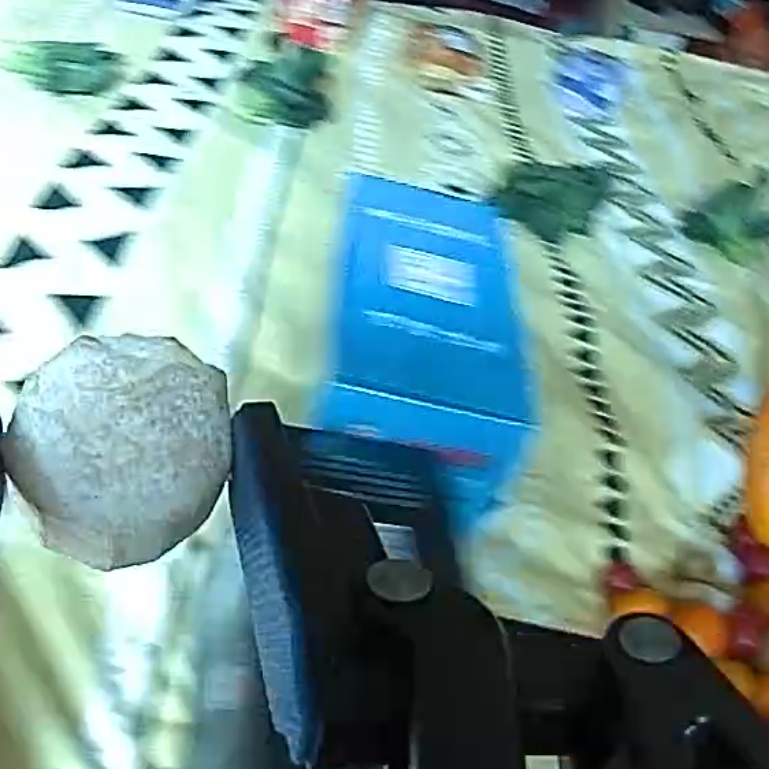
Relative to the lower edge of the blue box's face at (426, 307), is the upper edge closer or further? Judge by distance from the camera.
further

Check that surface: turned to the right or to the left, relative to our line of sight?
to the right

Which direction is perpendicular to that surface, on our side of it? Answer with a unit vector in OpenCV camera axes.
x=0.29, y=-0.73, z=-0.61

